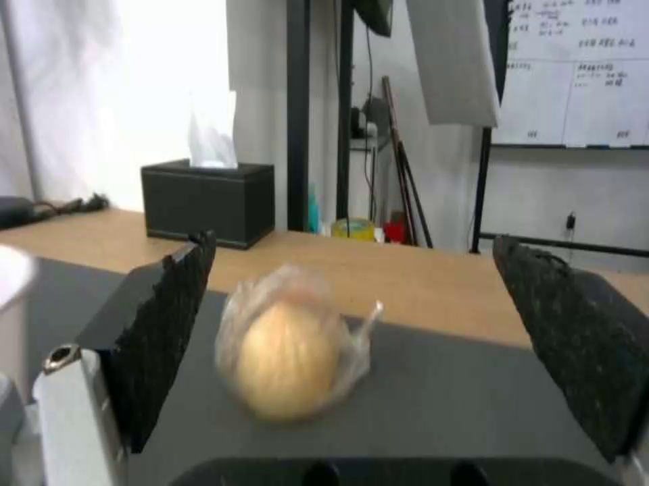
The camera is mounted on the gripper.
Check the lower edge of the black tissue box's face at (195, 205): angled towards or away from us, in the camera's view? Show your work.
Normal (right, down, forward): x=-0.25, y=0.30, z=-0.92
Result: Away from us
